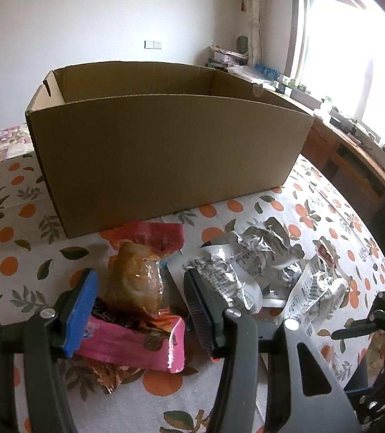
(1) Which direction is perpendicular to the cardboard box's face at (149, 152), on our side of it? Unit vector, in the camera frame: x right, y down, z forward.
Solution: x=0.46, y=0.74, z=-0.48
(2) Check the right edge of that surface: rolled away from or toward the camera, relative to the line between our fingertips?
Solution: away
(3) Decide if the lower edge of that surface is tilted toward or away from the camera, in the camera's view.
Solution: away
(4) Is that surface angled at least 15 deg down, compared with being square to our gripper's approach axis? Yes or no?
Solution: yes
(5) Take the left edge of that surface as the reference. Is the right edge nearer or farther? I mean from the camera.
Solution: farther
